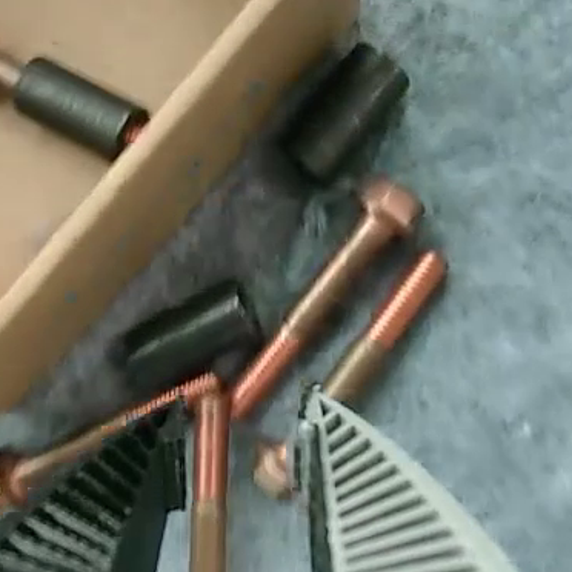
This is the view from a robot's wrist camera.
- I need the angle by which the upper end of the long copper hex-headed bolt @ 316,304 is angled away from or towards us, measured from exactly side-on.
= 8° towards.
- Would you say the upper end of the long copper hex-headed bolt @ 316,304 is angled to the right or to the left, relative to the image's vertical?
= Right.
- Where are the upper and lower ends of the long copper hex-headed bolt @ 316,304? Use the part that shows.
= 406,189 and 230,415
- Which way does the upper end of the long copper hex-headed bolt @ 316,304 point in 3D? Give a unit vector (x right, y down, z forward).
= x=0.60, y=-0.79, z=-0.14
